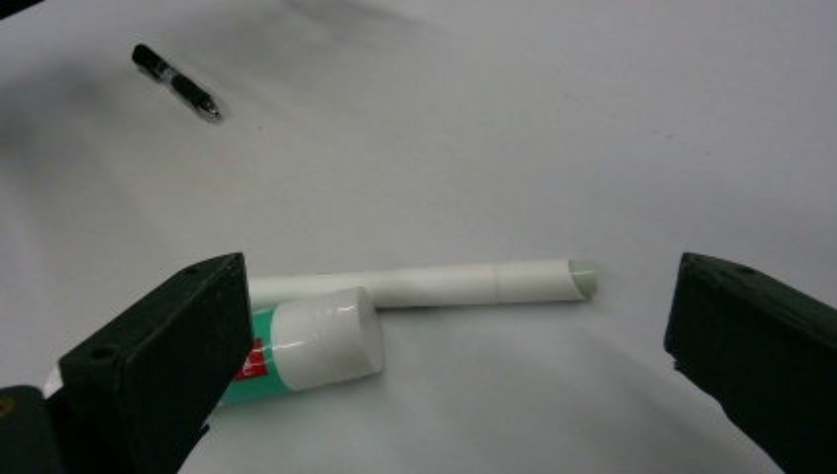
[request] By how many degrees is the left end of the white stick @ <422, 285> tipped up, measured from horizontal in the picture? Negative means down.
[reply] -1
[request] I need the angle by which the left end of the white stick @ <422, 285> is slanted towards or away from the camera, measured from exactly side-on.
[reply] Away from the camera by 12 degrees.
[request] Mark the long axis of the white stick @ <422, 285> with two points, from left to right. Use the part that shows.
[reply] <249, 288> and <596, 282>
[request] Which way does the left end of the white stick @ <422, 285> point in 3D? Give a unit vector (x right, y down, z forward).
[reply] (-0.98, 0.04, 0.19)
